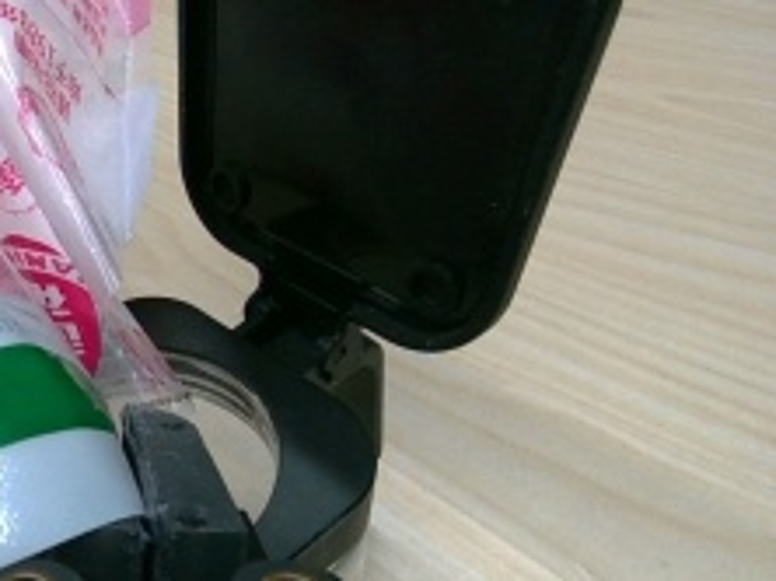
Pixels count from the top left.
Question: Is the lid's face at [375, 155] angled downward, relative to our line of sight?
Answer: Yes

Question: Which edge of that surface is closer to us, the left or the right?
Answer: Right

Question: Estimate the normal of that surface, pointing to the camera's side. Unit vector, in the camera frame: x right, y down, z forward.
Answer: (-0.62, 0.36, -0.70)

